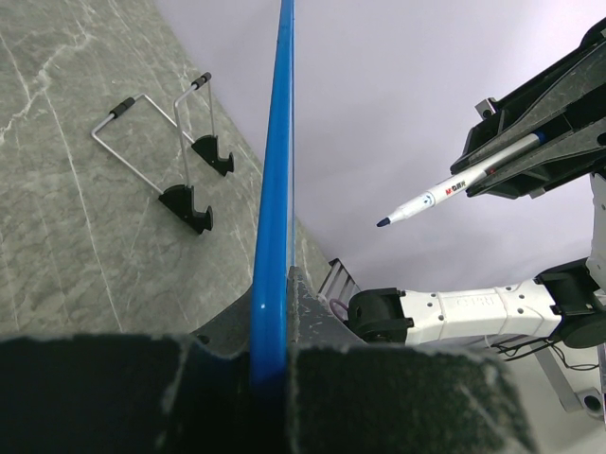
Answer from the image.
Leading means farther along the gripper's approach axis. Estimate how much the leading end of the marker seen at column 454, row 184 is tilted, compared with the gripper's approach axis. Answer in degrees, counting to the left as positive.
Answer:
-58
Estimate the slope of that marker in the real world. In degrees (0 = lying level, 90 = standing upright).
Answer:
50 degrees
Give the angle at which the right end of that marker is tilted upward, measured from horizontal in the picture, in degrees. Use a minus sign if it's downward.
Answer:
29
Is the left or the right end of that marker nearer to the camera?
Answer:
left
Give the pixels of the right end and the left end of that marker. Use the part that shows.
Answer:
column 543, row 134 and column 378, row 227
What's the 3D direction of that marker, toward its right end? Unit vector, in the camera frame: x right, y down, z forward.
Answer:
[0.85, -0.44, 0.28]
